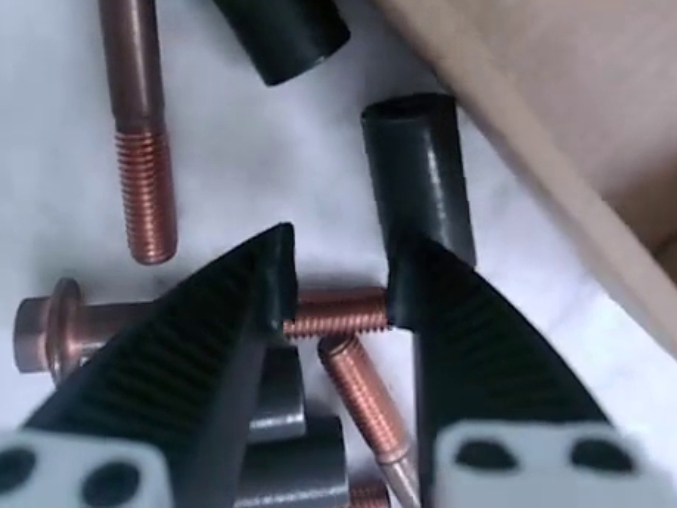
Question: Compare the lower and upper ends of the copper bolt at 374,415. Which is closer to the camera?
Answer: Upper

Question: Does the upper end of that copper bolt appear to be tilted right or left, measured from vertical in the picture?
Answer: Left

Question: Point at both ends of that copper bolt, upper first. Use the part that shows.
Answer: 335,332 and 419,506

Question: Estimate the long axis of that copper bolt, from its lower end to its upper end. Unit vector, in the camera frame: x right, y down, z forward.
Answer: [-0.40, -0.84, -0.36]

